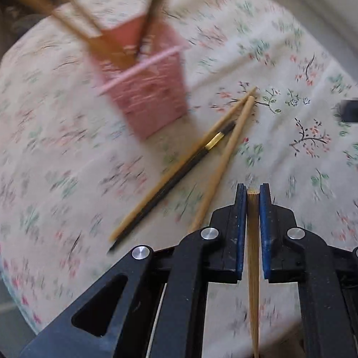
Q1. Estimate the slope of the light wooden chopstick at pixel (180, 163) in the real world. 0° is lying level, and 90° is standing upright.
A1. 0 deg

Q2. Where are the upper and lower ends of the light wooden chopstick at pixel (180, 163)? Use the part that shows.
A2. (257, 88) and (109, 240)

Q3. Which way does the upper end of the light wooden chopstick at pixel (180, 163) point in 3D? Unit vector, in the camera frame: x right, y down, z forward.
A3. [0.69, -0.72, 0.05]

